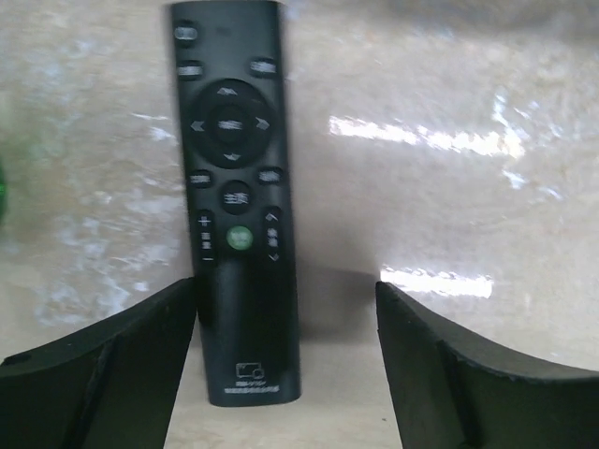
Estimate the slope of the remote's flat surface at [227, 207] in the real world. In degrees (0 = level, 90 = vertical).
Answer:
2 degrees.
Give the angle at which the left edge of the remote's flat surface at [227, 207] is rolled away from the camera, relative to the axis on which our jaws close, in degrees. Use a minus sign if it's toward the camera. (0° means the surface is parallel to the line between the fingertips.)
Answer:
-2
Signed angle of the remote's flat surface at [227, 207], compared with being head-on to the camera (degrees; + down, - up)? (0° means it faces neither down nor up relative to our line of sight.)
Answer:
8
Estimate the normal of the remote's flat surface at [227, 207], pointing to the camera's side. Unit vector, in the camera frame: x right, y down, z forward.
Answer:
x=0.03, y=0.18, z=-0.98
